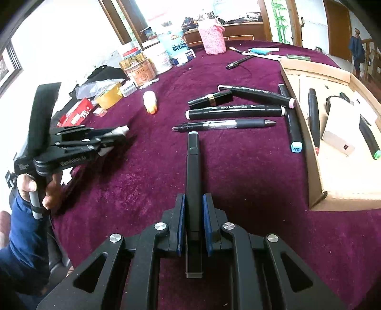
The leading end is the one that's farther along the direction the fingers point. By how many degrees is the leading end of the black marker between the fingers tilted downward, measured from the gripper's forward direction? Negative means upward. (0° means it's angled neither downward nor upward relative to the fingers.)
-39
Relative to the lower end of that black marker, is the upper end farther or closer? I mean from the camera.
Farther.
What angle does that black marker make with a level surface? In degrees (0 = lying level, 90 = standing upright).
0 deg.
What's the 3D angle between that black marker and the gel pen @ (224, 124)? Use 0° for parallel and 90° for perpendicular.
79 deg.
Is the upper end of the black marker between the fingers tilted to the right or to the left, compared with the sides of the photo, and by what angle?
0 deg.
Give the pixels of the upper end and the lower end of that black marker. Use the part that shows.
(194, 131) and (194, 278)
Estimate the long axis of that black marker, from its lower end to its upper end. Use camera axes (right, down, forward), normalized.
x=0.01, y=-0.79, z=0.62
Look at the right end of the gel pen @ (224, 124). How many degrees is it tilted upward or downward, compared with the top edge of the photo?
Upward by 3 deg.
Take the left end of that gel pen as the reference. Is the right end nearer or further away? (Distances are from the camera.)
Nearer.
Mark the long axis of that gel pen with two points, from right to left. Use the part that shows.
(276, 123) and (172, 129)
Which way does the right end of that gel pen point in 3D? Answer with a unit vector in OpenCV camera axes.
x=0.93, y=-0.02, z=-0.36
